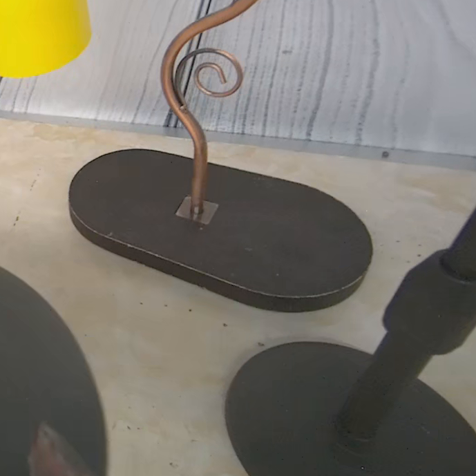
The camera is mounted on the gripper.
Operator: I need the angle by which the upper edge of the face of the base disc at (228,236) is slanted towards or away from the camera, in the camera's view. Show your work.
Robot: Normal (right, down, forward): (0.13, -0.66, -0.74)
Result: 42 deg away from the camera
